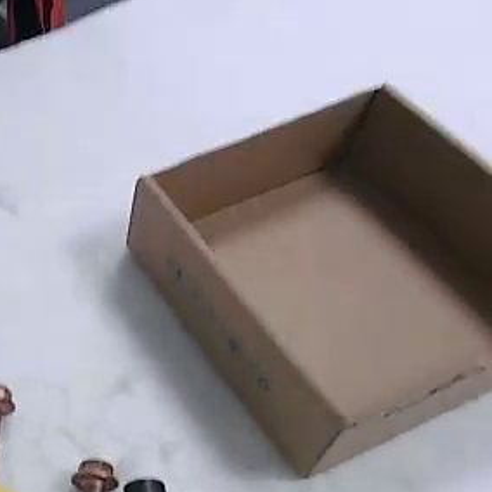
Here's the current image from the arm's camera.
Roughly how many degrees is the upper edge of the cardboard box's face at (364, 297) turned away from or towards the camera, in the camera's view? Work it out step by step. Normal (right, down, forward): (0.19, -0.67, -0.72)
Result: 40° away from the camera
